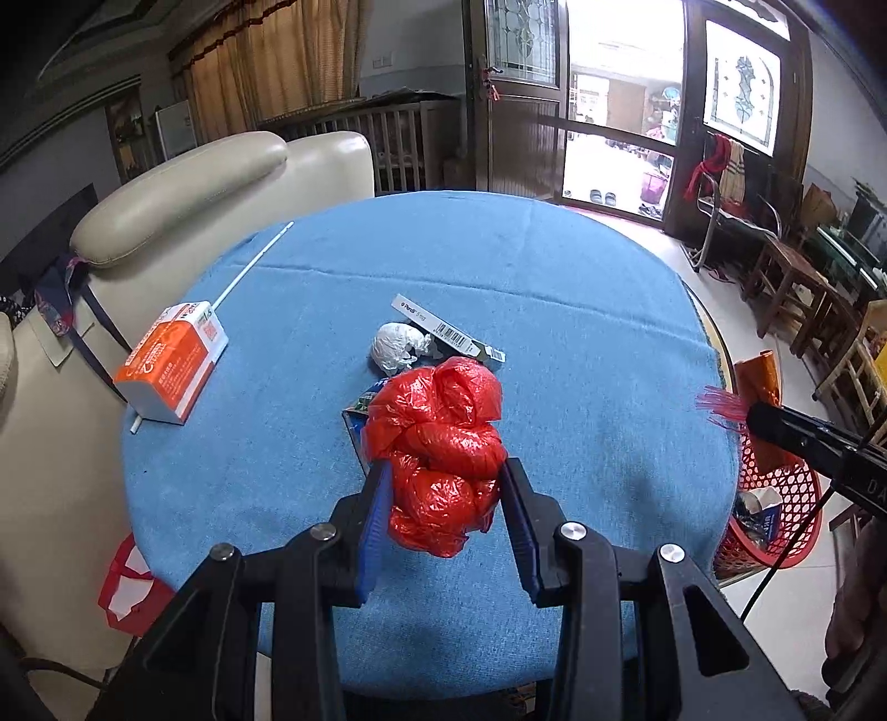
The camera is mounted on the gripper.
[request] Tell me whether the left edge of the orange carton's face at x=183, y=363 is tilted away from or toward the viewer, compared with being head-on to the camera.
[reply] Toward the viewer
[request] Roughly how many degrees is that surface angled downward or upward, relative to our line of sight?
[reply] 1 degree upward
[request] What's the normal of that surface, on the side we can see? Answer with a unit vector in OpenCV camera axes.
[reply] (1.00, 0.00, -0.06)
